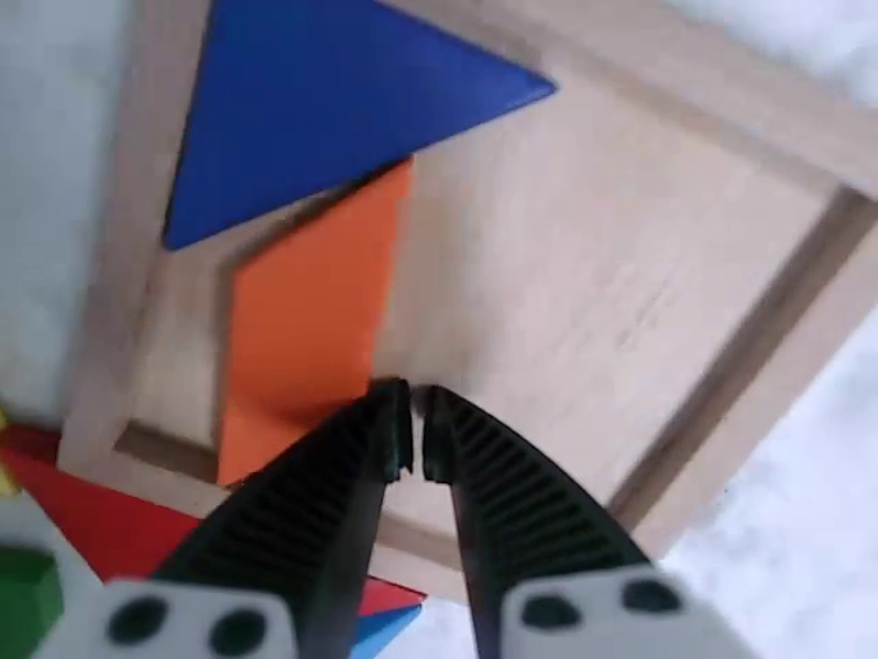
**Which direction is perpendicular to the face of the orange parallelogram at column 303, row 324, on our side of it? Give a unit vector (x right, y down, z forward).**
[-0.03, 0.47, -0.88]

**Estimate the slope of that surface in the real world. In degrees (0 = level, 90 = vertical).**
2°

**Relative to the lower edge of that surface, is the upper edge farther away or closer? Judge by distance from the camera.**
closer

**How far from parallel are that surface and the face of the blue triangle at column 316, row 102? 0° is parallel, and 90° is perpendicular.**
1°

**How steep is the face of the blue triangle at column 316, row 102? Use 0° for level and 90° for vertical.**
1°

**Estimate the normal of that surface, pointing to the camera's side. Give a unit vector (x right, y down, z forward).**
[-0.03, 0.46, -0.89]

